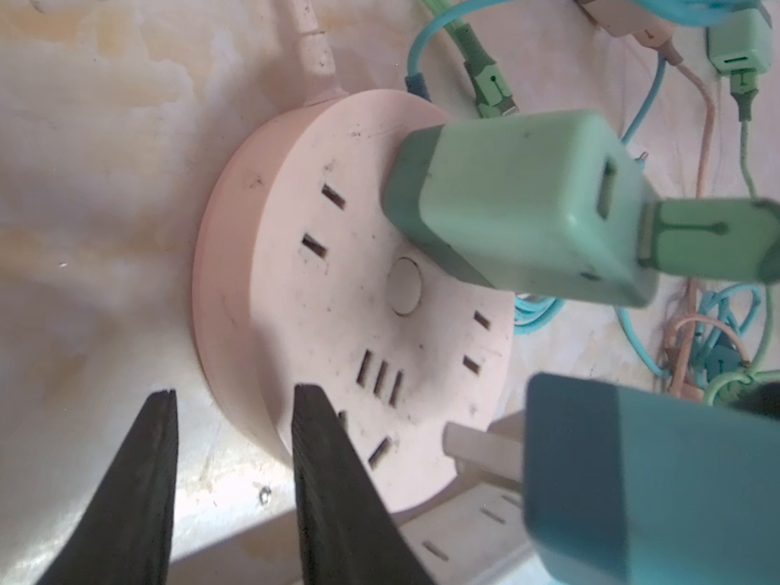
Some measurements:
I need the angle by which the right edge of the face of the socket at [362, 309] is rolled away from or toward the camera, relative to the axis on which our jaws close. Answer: away by 30°
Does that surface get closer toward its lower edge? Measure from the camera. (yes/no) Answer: no
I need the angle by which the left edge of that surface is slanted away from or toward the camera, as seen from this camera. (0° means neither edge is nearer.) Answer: toward by 46°
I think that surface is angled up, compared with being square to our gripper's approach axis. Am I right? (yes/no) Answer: yes
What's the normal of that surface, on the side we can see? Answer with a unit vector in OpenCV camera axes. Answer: (0.75, 0.09, -0.65)
